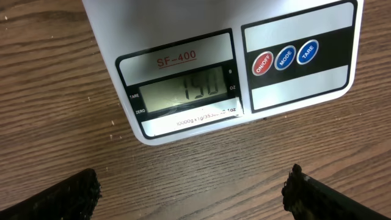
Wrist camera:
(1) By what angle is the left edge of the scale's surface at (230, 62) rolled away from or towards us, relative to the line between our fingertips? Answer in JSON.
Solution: {"direction": "towards", "degrees": 6}
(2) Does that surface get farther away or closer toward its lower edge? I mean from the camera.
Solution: Farther away
